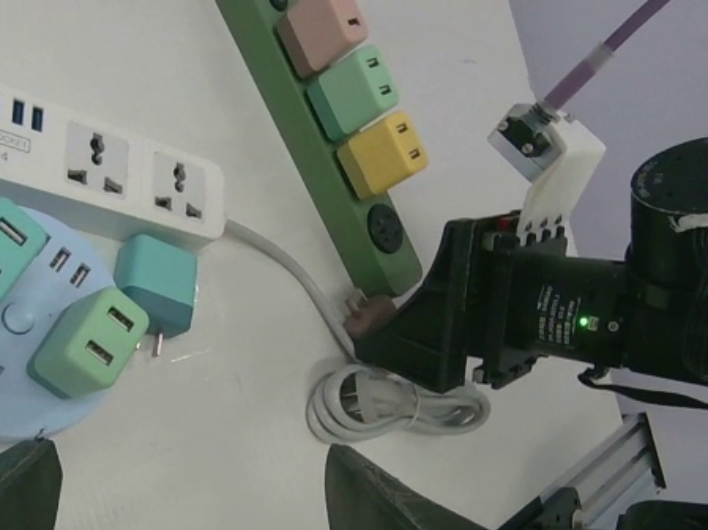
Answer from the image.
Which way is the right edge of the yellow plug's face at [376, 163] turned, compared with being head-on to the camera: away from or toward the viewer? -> Toward
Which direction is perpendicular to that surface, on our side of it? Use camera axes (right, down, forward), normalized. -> [-0.49, 0.33, -0.80]
